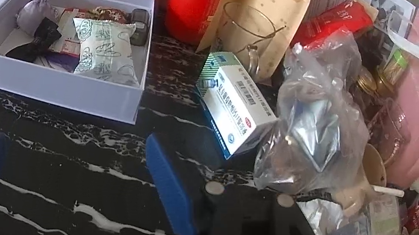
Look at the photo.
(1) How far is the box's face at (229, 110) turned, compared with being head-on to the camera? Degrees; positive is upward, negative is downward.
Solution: -10
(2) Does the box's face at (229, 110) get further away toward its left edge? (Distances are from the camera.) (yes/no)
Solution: Yes.
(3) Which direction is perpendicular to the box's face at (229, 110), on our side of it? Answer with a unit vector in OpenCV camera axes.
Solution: (-0.80, 0.12, -0.59)
